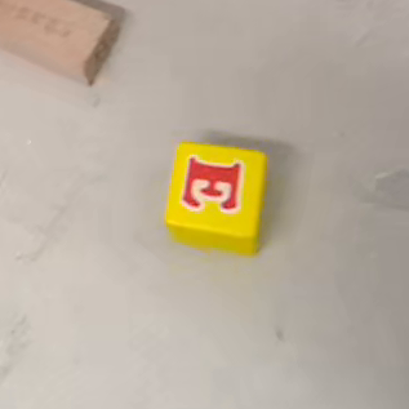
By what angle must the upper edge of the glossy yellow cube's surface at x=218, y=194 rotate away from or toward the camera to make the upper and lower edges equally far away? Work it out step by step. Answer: Normal (right, down, forward): [-0.08, -0.32, -0.94]
Result: turn it 19 degrees toward the camera
